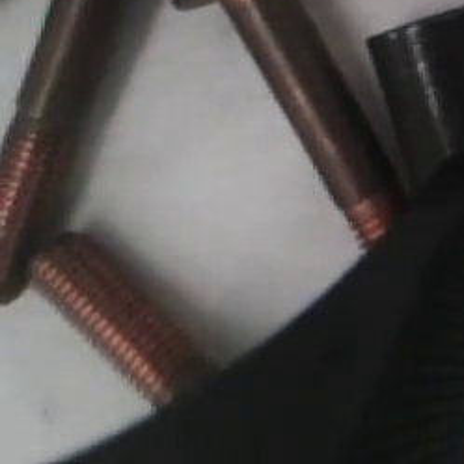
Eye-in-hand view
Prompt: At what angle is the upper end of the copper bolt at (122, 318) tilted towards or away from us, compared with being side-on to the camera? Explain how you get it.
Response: Ends: upper (52, 242); lower (192, 393)
Axis, lower to upper (right, down, forward): (-0.67, -0.71, 0.22)
Result: 13 degrees away

